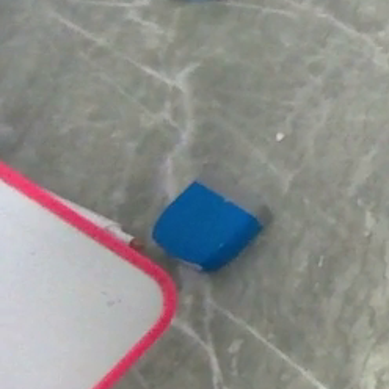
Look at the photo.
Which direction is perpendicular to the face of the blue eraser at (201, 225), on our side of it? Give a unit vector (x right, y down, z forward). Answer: [-0.32, -0.40, -0.86]
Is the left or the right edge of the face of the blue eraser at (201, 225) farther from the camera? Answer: the left edge
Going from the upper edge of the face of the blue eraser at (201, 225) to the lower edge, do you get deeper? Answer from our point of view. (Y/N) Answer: N
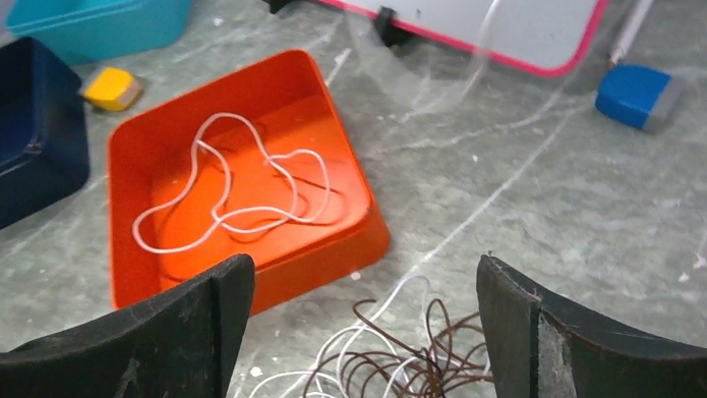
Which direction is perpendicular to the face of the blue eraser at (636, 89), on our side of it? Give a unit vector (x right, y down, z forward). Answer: [-0.29, -0.49, -0.82]
